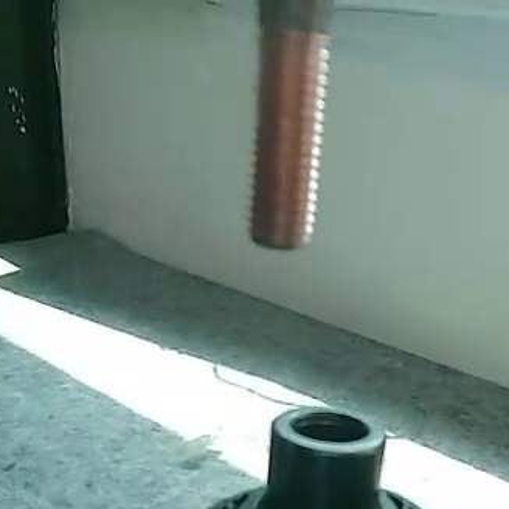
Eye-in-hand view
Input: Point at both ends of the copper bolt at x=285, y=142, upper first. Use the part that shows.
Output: x=294, y=27 and x=277, y=247
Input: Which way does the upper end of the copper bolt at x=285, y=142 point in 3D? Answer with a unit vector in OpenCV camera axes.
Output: [0.07, -0.96, -0.29]
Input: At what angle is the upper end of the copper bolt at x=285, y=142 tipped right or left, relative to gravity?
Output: right by 2°
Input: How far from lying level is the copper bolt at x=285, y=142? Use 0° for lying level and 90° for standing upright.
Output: 88°
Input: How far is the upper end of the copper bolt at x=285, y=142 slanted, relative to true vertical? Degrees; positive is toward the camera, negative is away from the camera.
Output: 0
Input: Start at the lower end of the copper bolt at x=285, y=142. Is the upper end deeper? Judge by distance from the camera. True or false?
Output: false
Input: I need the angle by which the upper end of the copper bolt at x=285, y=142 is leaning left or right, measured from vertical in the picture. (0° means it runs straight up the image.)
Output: right by 4°
